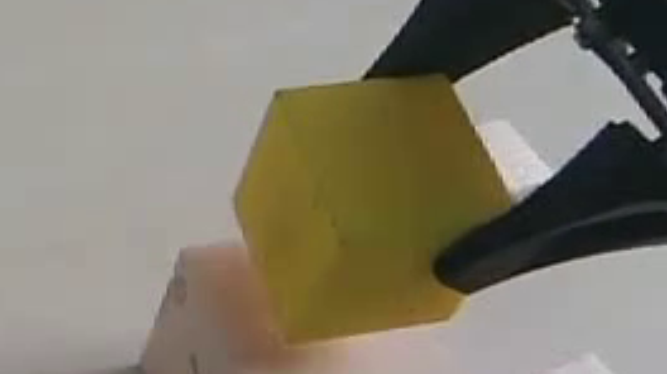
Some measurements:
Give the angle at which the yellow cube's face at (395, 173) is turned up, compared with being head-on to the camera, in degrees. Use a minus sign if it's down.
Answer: 38
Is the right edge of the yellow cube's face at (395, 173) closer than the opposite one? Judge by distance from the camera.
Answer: no
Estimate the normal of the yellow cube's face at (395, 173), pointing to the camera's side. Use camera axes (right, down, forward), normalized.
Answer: x=0.29, y=-0.57, z=-0.77
